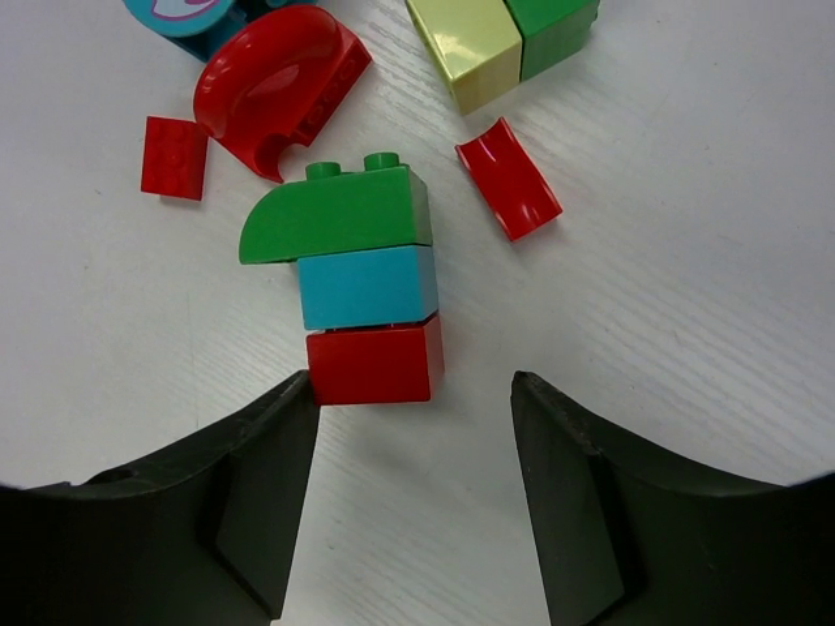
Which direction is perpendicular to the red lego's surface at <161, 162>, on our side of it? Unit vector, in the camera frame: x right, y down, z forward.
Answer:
[-0.06, 0.15, -0.99]
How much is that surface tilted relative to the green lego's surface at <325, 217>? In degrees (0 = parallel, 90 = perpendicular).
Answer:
7°
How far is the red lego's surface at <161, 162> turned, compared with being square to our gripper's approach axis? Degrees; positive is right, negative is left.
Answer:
-4
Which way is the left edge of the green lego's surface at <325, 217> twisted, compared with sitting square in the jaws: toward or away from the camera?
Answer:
away
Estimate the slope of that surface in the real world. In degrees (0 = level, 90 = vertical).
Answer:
2°
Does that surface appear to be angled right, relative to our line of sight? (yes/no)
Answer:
no
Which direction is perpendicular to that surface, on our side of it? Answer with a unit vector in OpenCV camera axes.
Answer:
[-0.17, 0.08, -0.98]
